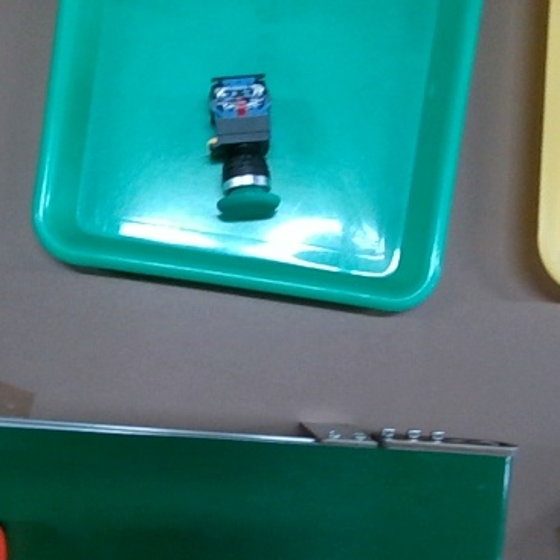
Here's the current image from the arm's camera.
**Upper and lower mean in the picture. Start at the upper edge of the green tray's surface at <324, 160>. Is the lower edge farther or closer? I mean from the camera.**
closer

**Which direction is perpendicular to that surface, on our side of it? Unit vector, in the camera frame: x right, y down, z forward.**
[0.09, -0.09, -0.99]

